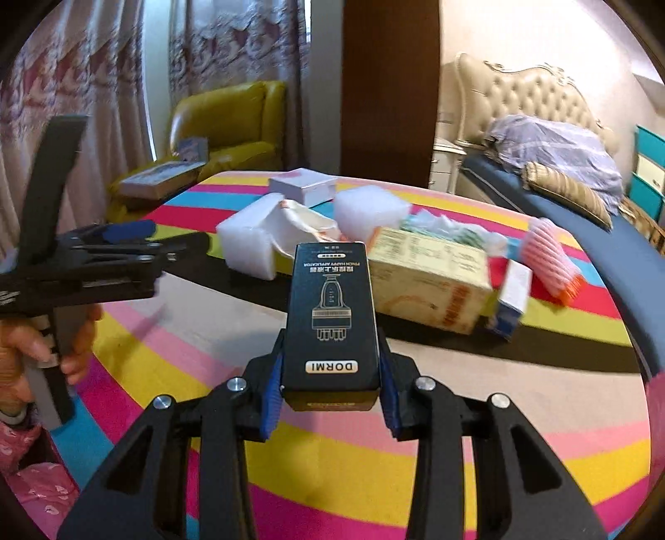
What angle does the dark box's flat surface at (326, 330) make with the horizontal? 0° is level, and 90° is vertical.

10 deg.

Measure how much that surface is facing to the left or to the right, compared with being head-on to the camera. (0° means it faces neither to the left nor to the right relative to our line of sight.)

Left by 3 deg.

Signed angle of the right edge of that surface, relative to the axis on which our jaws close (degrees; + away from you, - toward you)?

-2

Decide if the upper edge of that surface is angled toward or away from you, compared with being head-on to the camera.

Away.

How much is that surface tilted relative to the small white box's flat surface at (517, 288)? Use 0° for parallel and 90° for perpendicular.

8 deg.

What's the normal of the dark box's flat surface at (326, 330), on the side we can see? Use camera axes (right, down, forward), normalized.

(-0.03, -0.66, -0.75)

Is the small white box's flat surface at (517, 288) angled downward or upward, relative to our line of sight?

Up.

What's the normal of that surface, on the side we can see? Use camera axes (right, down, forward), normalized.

(0.01, -0.76, -0.65)

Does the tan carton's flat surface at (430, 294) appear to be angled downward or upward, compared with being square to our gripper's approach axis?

Down.

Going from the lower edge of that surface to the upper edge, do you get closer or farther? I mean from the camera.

Closer.

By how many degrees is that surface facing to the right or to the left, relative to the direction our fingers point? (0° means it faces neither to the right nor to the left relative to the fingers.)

Left by 22 deg.

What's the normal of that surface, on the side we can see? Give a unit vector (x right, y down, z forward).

(-0.36, 0.52, -0.78)

